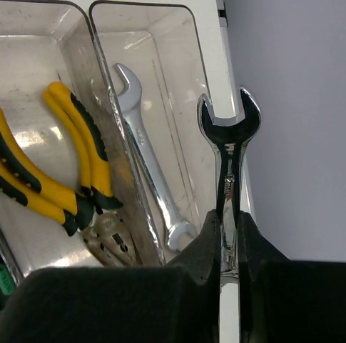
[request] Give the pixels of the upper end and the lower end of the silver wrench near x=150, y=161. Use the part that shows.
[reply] x=115, y=64 and x=183, y=250
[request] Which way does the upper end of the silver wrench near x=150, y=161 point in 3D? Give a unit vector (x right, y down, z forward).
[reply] [-0.31, -0.91, -0.27]
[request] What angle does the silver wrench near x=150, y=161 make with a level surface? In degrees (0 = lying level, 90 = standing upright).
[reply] 0°
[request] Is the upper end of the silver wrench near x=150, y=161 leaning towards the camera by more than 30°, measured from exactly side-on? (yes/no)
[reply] no
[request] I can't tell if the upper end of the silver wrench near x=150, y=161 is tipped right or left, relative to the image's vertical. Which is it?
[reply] left
